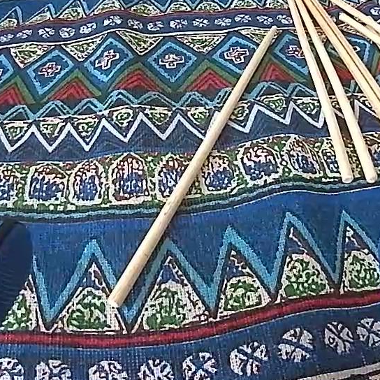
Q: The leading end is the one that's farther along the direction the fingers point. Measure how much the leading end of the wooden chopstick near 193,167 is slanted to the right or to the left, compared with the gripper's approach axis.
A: 24 deg to the right
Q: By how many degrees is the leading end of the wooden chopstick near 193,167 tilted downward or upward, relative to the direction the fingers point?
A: 24 deg upward
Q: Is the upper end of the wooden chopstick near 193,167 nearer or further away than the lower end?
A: Further away
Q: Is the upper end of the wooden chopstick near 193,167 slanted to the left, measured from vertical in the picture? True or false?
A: False
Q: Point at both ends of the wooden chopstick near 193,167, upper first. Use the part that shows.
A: 274,26 and 111,306
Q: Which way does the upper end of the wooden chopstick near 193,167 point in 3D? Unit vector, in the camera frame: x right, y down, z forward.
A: x=0.40, y=-0.71, z=0.58
